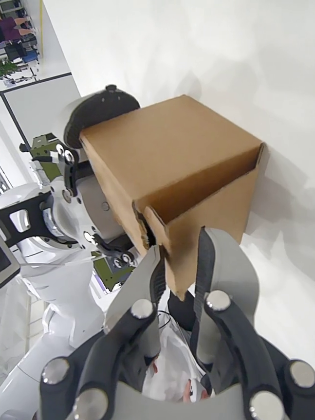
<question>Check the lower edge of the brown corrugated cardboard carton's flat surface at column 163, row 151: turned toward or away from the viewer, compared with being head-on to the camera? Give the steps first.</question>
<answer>Normal (right, down, forward): x=-0.13, y=-0.67, z=-0.73
Result: Toward the viewer</answer>
